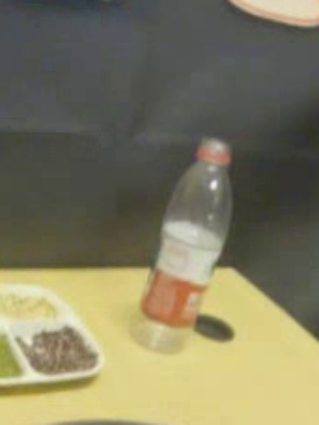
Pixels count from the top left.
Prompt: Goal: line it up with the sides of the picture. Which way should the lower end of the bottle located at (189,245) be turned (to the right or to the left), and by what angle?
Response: Turn it 17 degrees right.

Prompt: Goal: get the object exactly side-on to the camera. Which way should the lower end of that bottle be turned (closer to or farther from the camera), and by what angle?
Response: Turn it 9 degrees closer to the camera.

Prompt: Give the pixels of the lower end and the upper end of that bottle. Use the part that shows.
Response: (153,350) and (216,139)

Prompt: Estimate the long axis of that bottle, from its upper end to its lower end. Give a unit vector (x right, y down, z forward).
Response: x=-0.25, y=0.96, z=0.11

